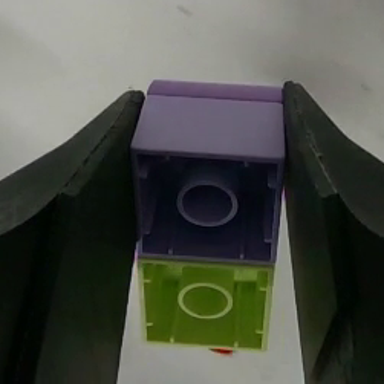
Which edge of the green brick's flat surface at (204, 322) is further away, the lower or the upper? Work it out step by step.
Normal (right, down, forward): x=-0.17, y=0.60, z=-0.78
Result: the lower edge
